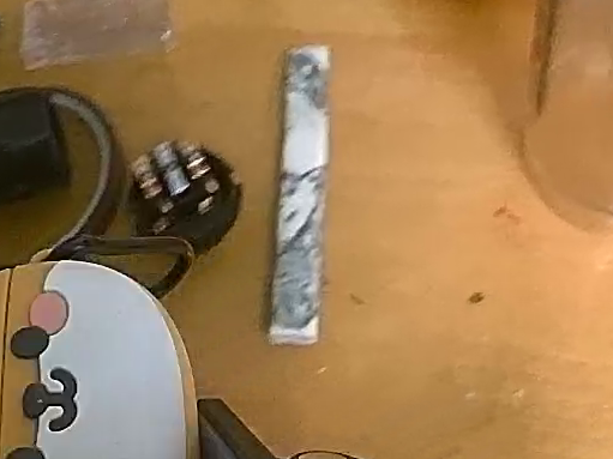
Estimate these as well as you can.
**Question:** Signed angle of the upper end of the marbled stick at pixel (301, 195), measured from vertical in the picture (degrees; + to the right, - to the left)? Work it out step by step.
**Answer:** Ends: upper (306, 45); lower (291, 345)
Result: 3

